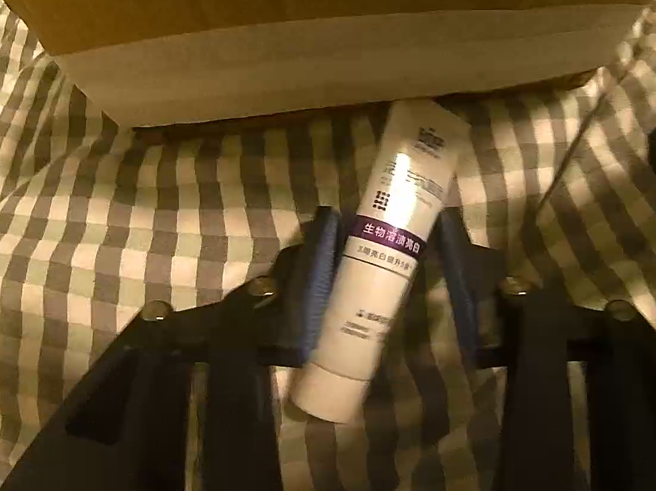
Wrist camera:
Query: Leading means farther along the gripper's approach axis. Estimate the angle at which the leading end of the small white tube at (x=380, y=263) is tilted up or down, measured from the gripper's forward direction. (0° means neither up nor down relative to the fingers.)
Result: Up by 47 deg.
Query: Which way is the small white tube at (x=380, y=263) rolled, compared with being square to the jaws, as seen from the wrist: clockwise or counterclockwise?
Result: Clockwise.
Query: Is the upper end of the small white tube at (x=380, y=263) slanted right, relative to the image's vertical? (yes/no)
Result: Yes.
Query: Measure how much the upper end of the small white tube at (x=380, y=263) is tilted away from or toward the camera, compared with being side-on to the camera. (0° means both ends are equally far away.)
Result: Away by 7 deg.
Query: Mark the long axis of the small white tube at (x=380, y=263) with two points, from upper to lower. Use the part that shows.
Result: (x=436, y=103) and (x=319, y=417)
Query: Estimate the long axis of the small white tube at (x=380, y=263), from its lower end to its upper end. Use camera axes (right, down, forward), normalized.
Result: [0.38, -0.92, 0.10]
